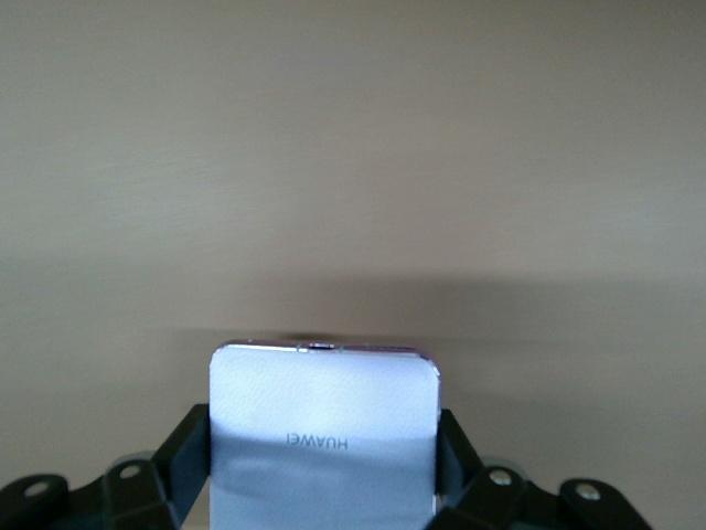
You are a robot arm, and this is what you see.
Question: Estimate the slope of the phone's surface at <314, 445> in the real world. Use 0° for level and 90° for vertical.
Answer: 7 degrees.

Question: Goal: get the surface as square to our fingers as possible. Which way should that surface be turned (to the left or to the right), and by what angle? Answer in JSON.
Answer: {"turn": "right", "degrees": 5}

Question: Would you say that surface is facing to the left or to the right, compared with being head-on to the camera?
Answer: Left.

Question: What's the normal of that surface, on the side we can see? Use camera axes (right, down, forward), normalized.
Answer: x=-0.08, y=-0.05, z=-1.00

